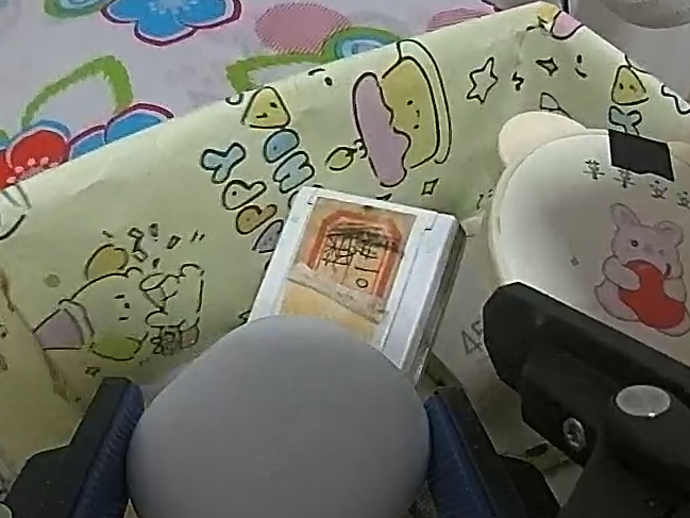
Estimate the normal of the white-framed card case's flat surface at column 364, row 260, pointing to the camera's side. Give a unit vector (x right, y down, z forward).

(-0.30, -0.30, -0.90)

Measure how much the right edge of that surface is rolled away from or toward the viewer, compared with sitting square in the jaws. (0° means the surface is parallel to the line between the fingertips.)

24 degrees toward the viewer.

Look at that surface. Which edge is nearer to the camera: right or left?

The right edge.

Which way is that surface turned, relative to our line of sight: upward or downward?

Upward.

